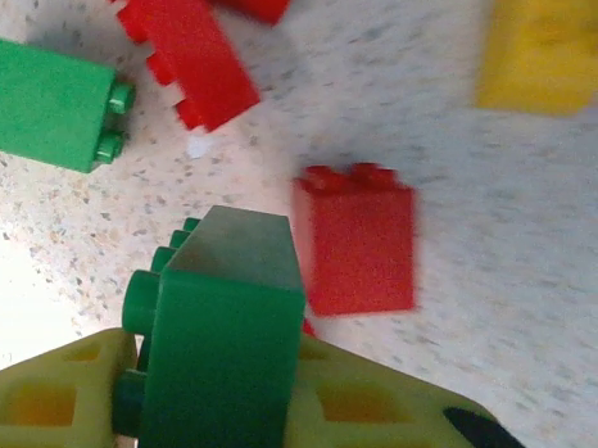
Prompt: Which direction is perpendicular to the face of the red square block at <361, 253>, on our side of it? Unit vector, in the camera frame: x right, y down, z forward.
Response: (0.18, 0.24, -0.95)

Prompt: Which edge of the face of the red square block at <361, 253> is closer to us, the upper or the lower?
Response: upper

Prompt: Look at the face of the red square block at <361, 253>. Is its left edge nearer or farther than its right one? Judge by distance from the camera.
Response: nearer

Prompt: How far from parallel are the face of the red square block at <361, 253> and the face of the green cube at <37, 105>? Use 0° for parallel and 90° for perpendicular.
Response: 1°

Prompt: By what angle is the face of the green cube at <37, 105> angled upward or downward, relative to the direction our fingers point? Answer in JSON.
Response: {"direction": "up", "degrees": 18}

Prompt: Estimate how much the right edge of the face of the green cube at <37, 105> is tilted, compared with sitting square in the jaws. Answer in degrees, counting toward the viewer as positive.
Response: 0

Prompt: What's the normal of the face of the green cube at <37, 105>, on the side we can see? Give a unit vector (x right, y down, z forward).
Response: (0.20, 0.24, -0.95)

